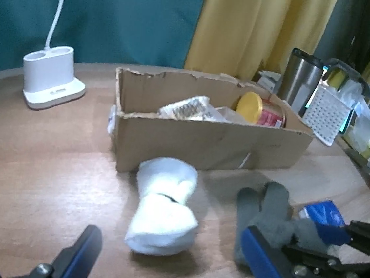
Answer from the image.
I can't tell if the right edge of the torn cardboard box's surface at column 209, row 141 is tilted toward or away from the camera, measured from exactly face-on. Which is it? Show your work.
Normal (right, down, forward): [0.25, 0.69, -0.68]
Result: Away from the camera.

